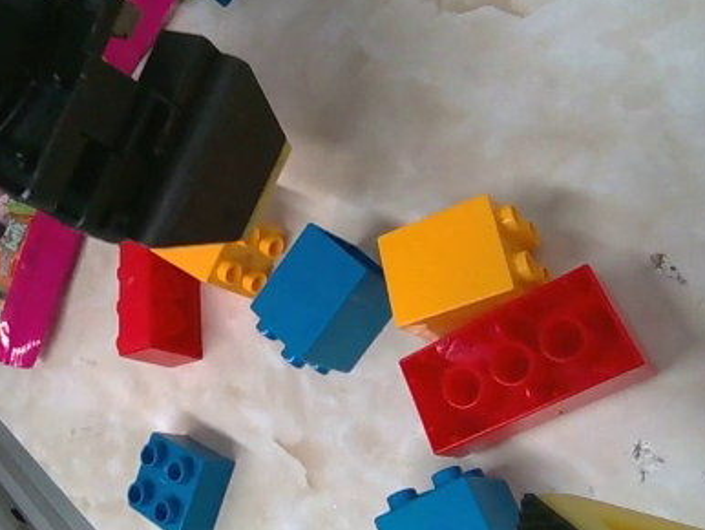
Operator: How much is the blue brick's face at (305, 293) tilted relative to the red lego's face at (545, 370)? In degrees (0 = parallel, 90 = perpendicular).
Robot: 1 degree
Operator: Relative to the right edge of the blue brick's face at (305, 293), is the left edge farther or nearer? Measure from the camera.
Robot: Farther
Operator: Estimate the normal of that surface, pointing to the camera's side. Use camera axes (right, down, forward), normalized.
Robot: (-0.51, -0.24, -0.83)
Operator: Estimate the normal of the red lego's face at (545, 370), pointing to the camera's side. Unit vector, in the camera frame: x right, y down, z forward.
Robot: (-0.50, -0.26, -0.82)
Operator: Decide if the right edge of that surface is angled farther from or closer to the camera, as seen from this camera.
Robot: Closer
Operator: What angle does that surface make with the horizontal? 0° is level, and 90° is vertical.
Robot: 1 degree
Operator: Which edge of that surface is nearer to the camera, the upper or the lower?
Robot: Lower
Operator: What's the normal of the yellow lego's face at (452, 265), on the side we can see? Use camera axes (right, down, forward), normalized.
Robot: (-0.51, -0.26, -0.82)
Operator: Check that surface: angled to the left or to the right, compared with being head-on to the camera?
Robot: Left
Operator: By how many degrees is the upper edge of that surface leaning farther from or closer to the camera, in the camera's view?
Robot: Farther by 16 degrees
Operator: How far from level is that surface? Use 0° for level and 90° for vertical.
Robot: 0 degrees
